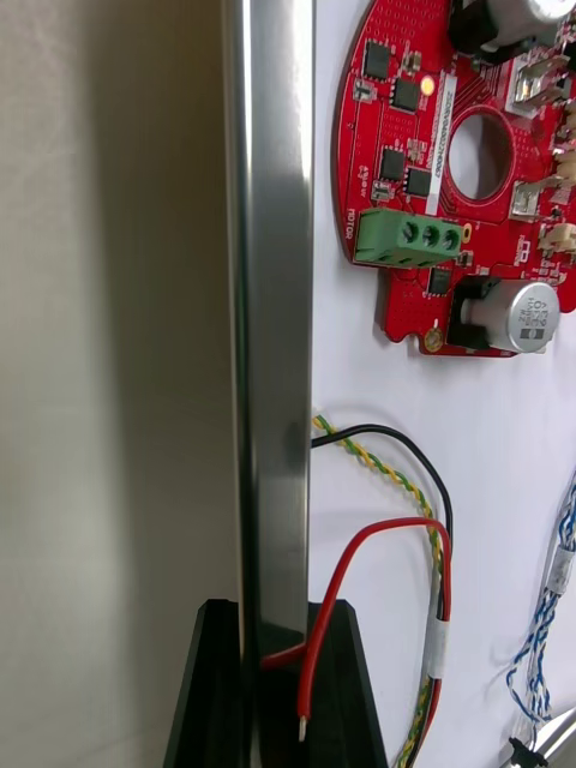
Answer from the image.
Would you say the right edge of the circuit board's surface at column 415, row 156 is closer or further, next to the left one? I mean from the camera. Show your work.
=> Normal (right, down, forward): x=0.47, y=0.26, z=-0.85
Result: Further
